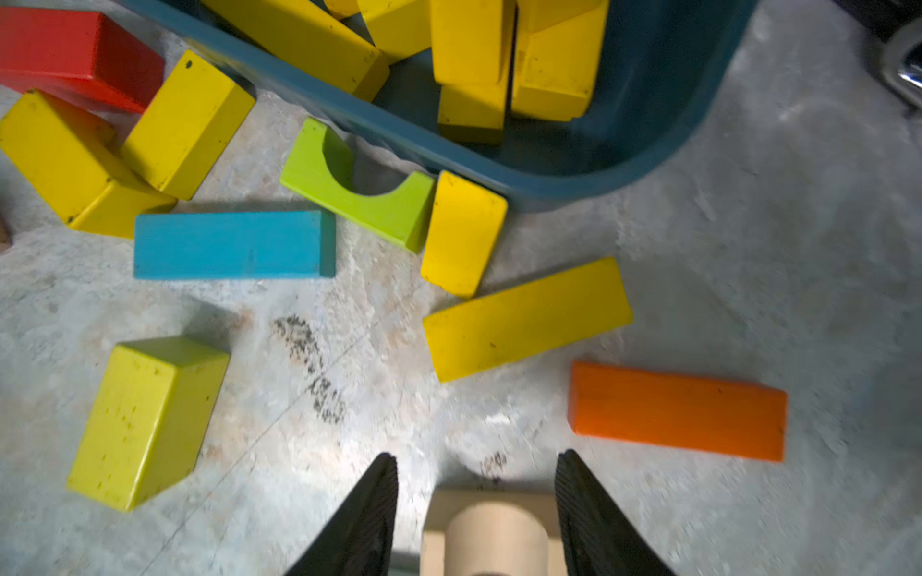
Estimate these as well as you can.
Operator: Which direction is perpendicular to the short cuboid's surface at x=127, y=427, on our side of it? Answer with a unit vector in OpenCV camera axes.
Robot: (-0.01, -0.03, -1.00)
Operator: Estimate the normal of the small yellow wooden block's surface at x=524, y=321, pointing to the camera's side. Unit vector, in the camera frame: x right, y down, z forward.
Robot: (-0.04, -0.05, -1.00)
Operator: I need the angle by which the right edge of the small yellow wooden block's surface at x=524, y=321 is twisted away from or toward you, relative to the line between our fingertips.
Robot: 1° toward
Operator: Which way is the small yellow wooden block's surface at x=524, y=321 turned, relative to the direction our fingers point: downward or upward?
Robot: Up
